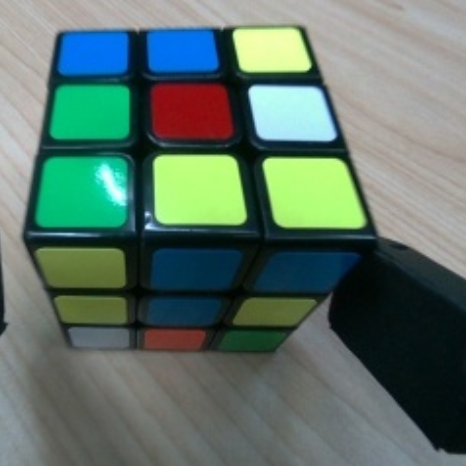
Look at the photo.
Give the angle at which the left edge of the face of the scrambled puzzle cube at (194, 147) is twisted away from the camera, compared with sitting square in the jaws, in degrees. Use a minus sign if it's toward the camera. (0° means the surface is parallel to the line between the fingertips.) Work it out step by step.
Normal (right, down, forward): (0.20, -0.51, -0.84)
Line between the fingertips: (0.97, 0.01, 0.25)
Result: 2

